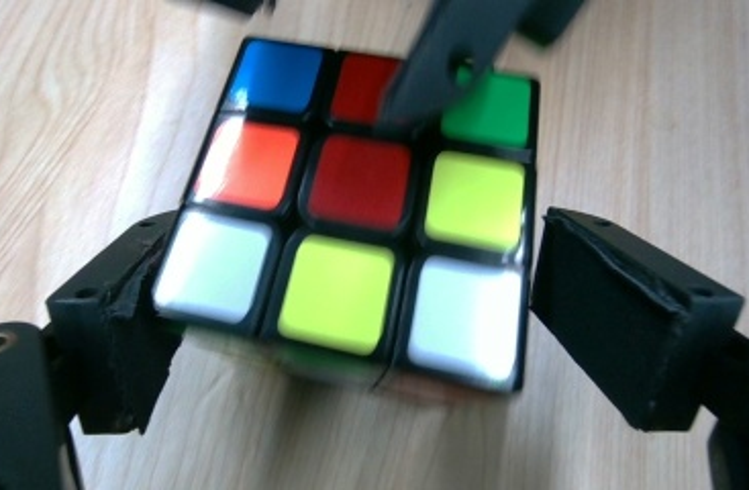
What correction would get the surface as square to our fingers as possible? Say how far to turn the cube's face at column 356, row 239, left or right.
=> Turn it 2° right.
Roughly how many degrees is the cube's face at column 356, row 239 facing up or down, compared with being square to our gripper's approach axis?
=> 39° up.
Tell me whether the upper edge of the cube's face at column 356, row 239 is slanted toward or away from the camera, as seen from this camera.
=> Away.
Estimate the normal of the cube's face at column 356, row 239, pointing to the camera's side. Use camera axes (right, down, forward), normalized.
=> (0.05, -0.36, -0.93)
